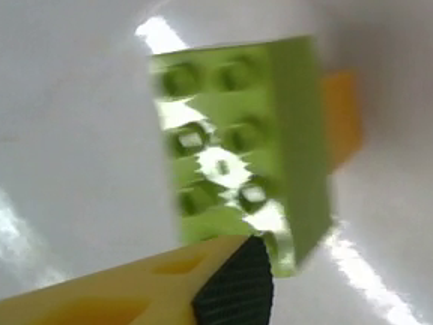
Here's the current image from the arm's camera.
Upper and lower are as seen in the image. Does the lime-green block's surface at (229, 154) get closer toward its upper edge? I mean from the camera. yes
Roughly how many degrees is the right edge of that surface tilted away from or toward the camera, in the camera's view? 22° toward
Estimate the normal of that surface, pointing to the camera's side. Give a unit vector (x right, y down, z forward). x=-0.39, y=0.23, z=-0.89
